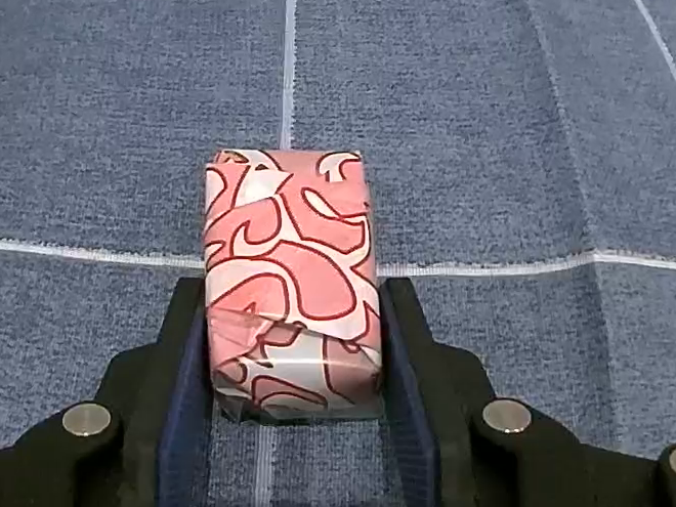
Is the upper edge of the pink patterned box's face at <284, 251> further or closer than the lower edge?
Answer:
further
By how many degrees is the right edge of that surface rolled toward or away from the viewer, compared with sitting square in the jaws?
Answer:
away from the viewer by 2°
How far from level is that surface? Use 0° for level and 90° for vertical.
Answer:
2°
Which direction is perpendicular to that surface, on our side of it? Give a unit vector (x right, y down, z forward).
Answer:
[0.10, -0.47, -0.88]
